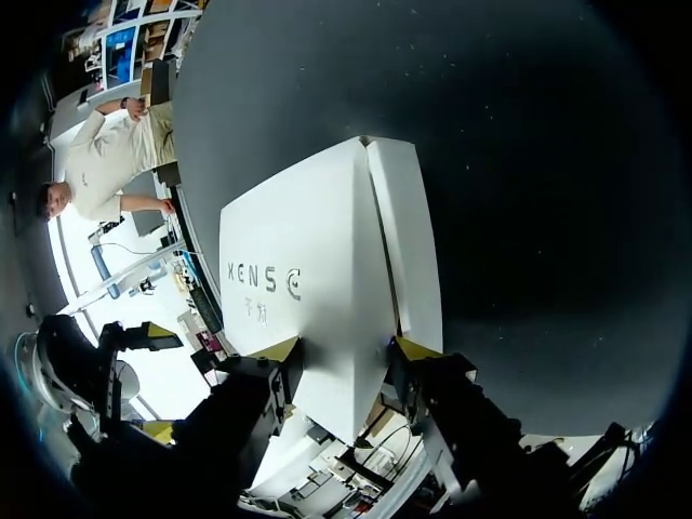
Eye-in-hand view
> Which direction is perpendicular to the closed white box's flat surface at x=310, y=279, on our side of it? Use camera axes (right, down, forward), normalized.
[-0.67, 0.08, -0.73]
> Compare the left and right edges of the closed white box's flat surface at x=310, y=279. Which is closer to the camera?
Right
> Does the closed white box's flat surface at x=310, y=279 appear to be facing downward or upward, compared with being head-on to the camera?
Down
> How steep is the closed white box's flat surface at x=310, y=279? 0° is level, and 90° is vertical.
18°
